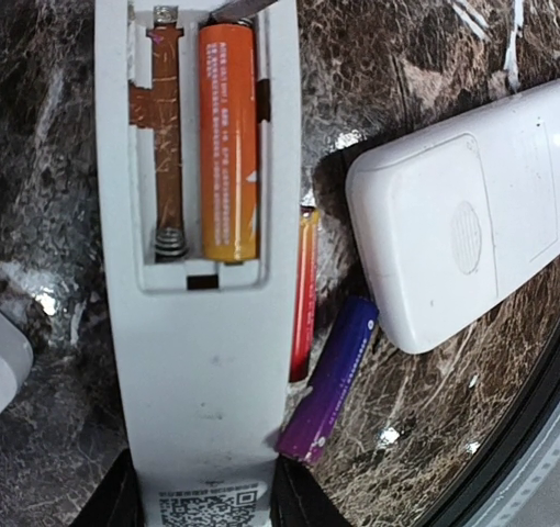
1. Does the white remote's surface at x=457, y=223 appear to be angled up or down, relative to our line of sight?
Down
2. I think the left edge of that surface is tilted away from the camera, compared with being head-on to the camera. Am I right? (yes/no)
No
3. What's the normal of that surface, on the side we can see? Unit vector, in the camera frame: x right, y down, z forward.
(0.29, 0.25, -0.92)
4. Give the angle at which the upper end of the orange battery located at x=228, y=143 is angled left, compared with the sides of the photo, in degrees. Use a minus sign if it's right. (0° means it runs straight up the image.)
1
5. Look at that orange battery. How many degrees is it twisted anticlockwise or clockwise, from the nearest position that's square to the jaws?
0 degrees
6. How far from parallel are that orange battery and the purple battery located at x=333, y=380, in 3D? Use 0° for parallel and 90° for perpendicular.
50 degrees
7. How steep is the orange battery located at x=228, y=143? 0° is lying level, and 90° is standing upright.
1 degree
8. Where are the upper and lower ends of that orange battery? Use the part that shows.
x=224, y=24 and x=229, y=261
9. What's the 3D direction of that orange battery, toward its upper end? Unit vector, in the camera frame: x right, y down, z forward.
(0.03, -0.96, -0.27)
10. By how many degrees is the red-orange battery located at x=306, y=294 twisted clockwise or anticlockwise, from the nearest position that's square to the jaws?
1 degree clockwise
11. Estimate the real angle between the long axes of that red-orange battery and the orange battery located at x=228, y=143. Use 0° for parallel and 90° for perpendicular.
4 degrees
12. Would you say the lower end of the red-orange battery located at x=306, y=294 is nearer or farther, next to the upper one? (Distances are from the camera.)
Farther
